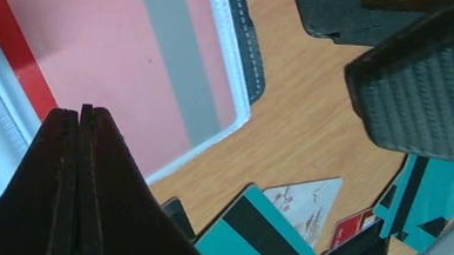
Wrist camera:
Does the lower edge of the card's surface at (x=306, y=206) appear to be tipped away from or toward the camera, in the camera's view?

away

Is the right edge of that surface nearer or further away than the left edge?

further away

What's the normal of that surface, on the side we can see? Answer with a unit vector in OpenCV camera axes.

[0.63, 0.54, -0.56]

